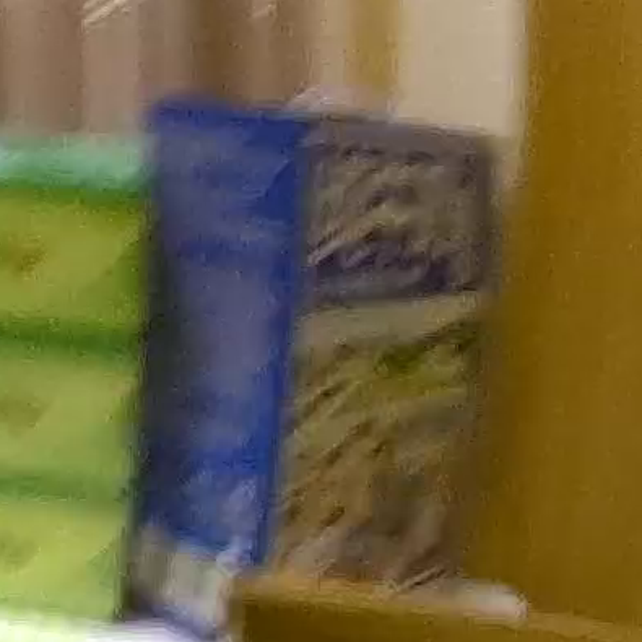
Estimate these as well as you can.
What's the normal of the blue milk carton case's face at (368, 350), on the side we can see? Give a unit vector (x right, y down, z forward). (0.82, 0.21, -0.53)
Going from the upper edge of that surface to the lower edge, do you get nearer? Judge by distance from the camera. No
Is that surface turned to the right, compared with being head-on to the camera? Yes
